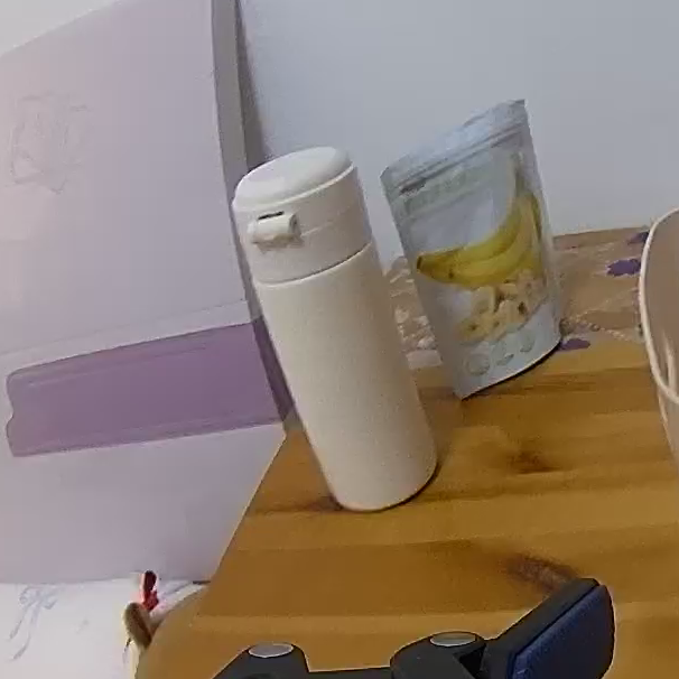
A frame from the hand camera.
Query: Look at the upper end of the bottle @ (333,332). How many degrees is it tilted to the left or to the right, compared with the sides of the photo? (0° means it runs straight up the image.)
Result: to the left by 19 degrees
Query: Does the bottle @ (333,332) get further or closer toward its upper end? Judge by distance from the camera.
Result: closer
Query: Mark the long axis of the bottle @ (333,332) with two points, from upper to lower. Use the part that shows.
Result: (279,156) and (402,503)
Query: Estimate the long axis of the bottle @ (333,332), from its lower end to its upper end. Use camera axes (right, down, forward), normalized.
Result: (-0.33, -0.84, -0.43)
